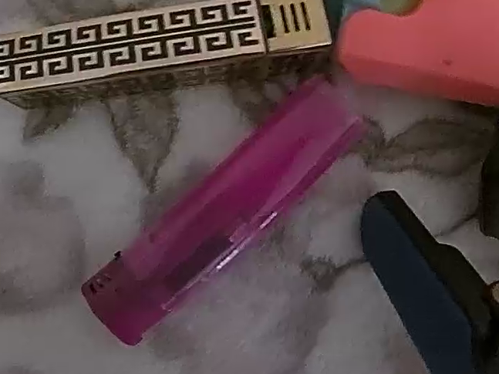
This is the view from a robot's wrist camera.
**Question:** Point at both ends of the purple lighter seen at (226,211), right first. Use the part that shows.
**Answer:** (343,91) and (100,321)

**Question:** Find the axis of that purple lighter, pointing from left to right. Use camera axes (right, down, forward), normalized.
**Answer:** [0.71, -0.70, 0.03]

